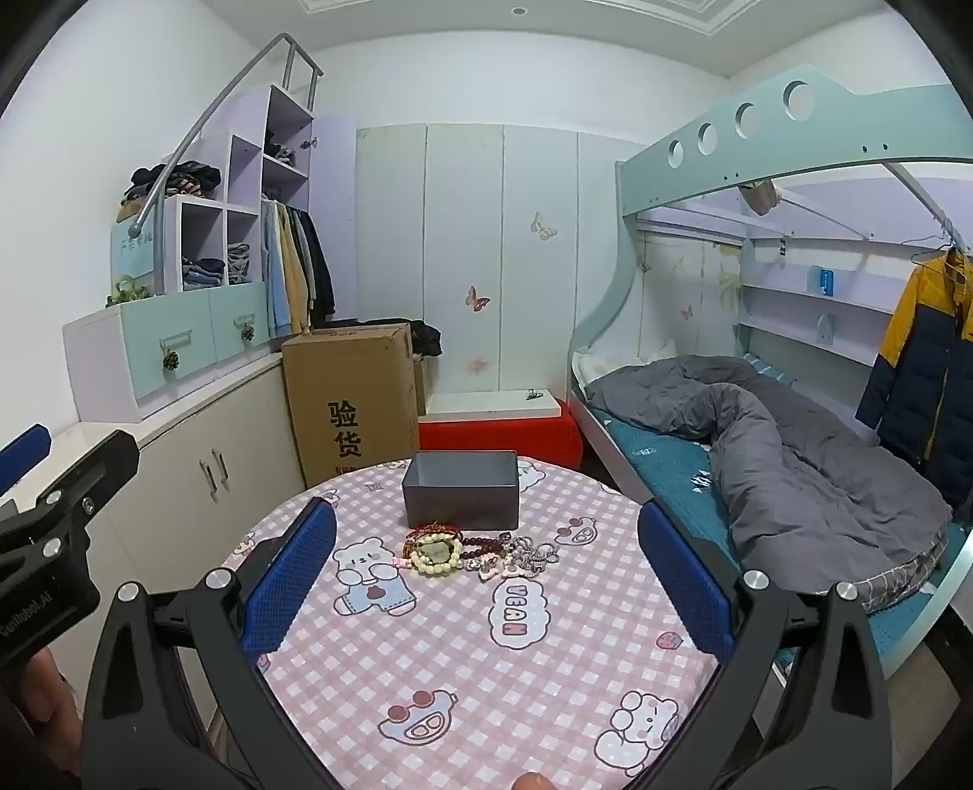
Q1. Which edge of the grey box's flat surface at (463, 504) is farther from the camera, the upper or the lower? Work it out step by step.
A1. Normal (right, down, forward): x=-0.02, y=0.31, z=-0.95
Result: The lower edge.

